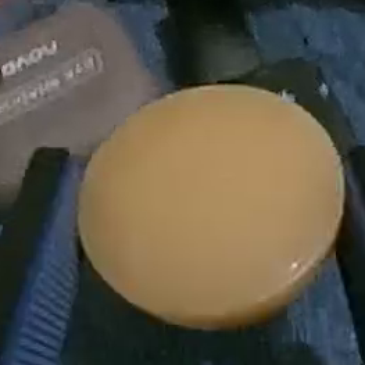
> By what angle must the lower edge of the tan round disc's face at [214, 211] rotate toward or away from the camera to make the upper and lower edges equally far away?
turn it 24° away from the camera
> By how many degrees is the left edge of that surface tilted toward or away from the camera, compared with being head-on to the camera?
12° away from the camera
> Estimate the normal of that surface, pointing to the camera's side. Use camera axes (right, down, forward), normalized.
x=-0.22, y=-0.43, z=-0.88
